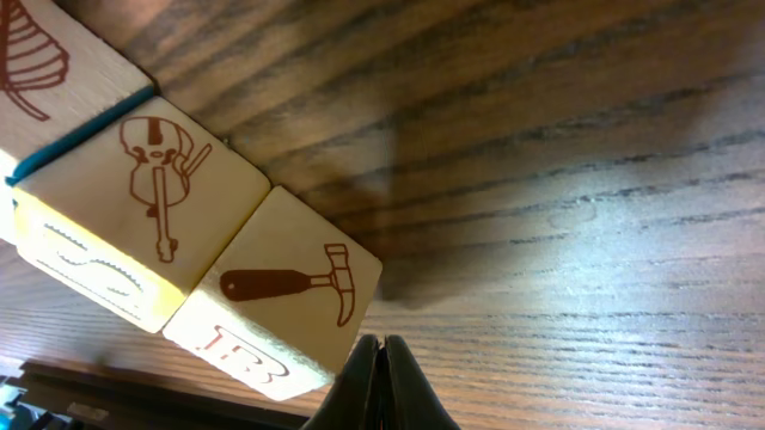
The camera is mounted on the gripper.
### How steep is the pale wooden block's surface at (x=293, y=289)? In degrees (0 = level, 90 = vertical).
82 degrees.

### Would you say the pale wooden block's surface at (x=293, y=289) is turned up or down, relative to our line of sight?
Up.

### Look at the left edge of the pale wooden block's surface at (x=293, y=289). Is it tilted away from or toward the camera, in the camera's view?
Toward.

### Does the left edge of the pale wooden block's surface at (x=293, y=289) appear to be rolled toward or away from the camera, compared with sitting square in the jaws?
Toward.

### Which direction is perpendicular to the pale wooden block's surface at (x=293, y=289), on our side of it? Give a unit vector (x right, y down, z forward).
[0.53, -0.37, -0.76]

